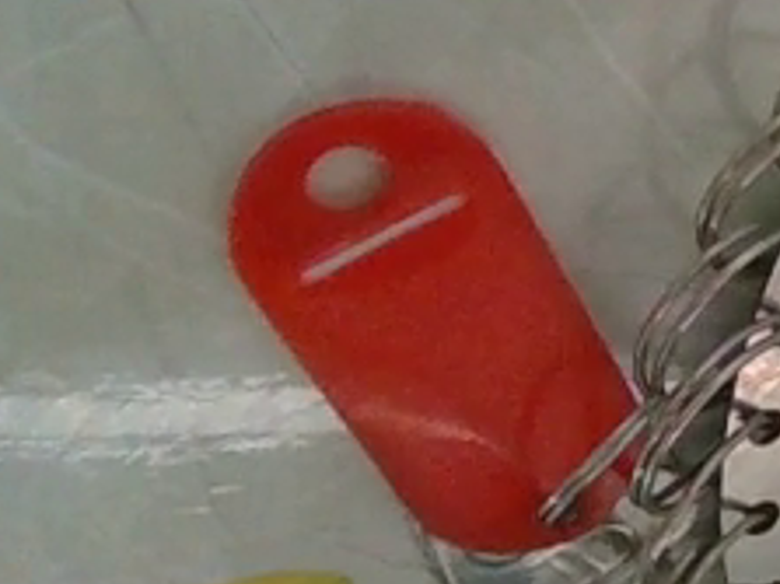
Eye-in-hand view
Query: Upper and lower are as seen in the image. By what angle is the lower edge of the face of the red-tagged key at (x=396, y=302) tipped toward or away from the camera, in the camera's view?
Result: Away from the camera by 25 degrees
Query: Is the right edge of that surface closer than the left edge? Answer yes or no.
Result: No
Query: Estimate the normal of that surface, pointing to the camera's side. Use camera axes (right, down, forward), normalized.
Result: x=0.13, y=0.42, z=-0.90
